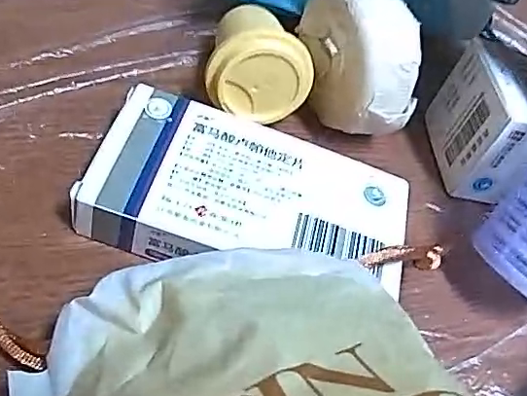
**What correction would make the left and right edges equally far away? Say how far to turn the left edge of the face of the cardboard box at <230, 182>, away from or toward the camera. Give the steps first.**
Normal (right, down, forward): [0.26, -0.56, -0.79]
Result: turn it away from the camera by 16°

